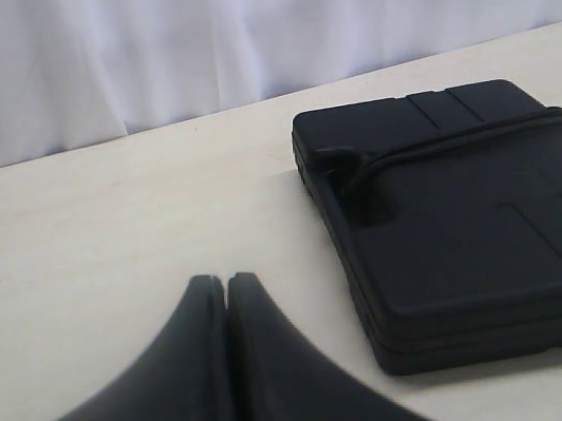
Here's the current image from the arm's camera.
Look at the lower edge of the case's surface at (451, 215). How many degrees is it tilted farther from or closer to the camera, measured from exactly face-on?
53° closer to the camera.
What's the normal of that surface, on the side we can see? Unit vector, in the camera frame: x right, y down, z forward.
[-0.09, -0.80, -0.59]
